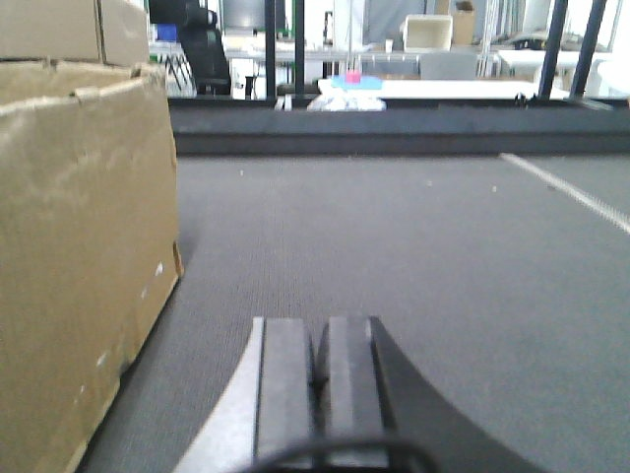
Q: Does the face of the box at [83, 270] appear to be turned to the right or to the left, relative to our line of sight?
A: To the right.
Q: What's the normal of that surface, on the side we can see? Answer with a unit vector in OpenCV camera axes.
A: [1.00, 0.03, 0.02]
